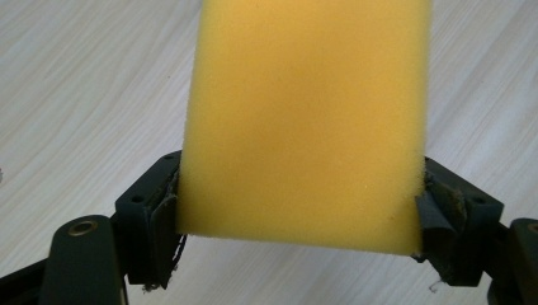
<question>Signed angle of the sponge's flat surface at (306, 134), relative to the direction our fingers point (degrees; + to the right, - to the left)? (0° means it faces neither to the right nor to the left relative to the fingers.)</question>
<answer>-4</answer>
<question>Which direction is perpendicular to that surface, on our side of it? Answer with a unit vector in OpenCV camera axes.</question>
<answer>x=-0.07, y=-0.06, z=-1.00</answer>
